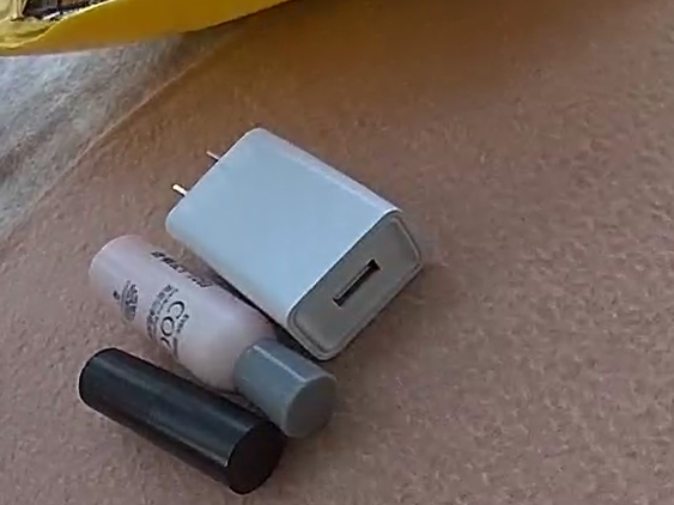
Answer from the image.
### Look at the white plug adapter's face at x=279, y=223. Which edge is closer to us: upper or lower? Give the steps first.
Normal (right, down, forward): (-0.37, -0.51, -0.77)
Result: Lower.

